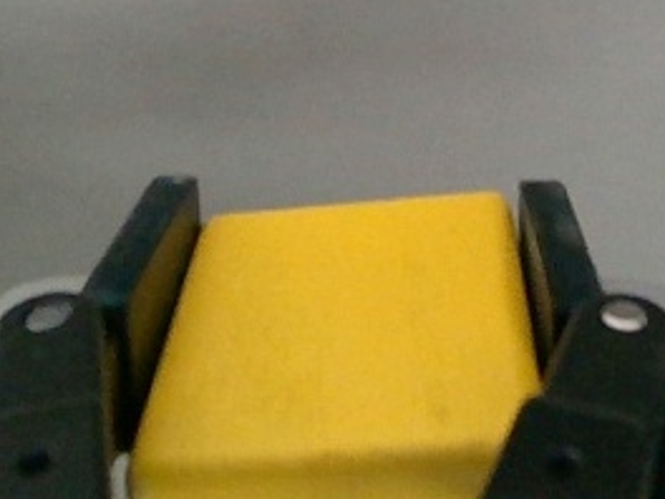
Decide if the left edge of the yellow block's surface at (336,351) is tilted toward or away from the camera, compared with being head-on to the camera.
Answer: Away from the camera
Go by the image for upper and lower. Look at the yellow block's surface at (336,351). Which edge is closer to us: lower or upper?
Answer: The lower edge
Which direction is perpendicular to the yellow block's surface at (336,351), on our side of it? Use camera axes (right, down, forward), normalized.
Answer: x=-0.11, y=-0.76, z=-0.64
